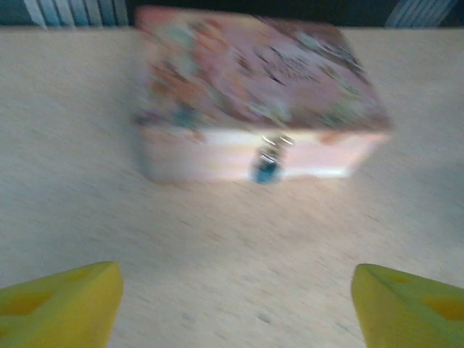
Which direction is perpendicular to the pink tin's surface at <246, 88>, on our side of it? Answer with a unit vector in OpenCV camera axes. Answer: x=0.18, y=-0.52, z=-0.84
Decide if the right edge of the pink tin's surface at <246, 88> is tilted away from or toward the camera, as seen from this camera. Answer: away
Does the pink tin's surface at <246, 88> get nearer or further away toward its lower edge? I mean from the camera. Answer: nearer
